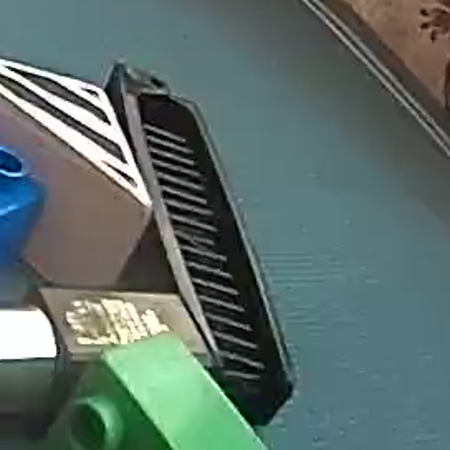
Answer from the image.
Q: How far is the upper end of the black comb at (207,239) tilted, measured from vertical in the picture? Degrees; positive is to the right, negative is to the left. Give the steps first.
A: Ends: upper (135,57); lower (264,426)
Result: -19
